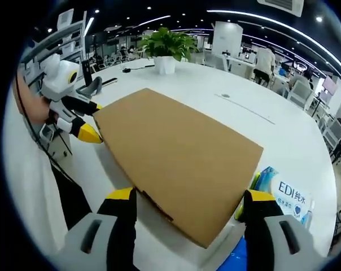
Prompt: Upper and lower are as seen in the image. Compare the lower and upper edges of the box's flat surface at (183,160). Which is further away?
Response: Upper

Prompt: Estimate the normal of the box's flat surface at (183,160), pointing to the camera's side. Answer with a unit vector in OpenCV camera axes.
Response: [-0.05, -0.71, -0.70]

